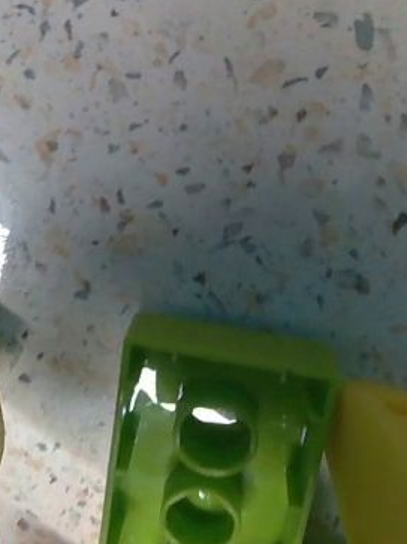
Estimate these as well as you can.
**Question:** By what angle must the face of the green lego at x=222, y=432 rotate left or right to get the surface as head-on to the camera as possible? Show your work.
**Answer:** Normal (right, down, forward): x=-0.05, y=0.36, z=-0.93
Result: Turn it right by 2°

